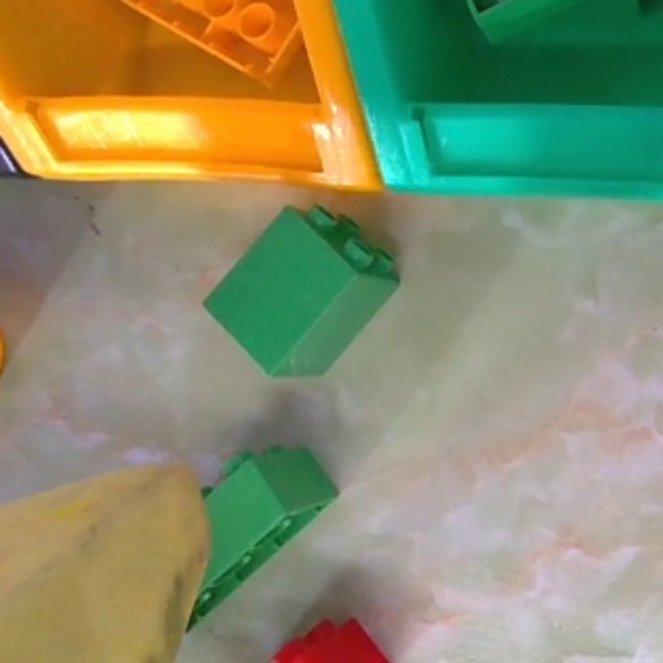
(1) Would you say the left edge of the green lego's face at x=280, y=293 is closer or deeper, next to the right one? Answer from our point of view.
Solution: Deeper
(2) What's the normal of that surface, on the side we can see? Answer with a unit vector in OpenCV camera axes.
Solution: x=-0.45, y=-0.04, z=-0.89
